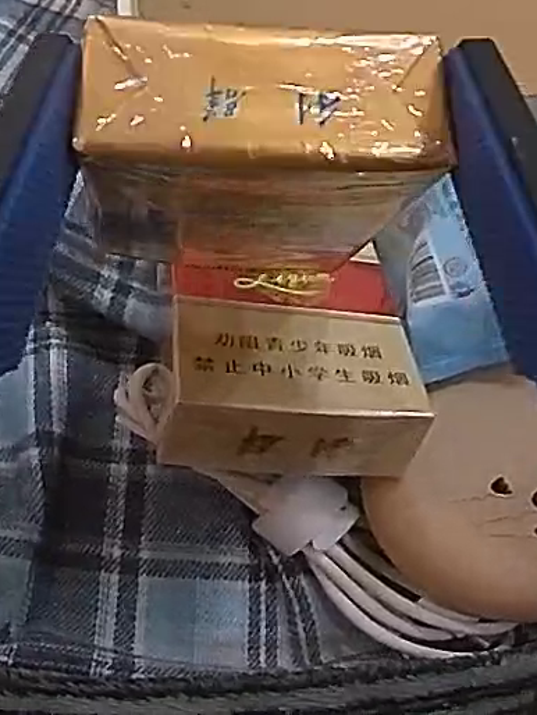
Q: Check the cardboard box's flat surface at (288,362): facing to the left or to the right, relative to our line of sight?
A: To the right
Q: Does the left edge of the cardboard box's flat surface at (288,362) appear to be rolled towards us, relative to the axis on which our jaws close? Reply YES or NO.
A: YES
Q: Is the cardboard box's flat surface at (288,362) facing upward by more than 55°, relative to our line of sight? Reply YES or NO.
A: NO
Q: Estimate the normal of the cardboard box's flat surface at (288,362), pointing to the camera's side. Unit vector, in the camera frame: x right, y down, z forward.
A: x=0.21, y=-0.70, z=-0.69
